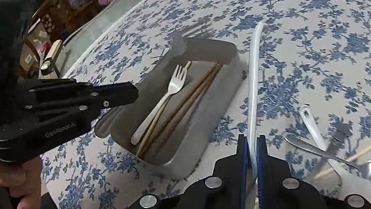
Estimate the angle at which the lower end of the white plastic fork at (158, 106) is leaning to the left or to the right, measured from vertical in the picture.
Left by 37 deg.
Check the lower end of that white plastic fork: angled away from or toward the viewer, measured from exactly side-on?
Toward.
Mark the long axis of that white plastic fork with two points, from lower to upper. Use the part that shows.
(132, 144) and (187, 69)
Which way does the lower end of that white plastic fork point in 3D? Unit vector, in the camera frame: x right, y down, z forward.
(-0.57, 0.77, -0.28)
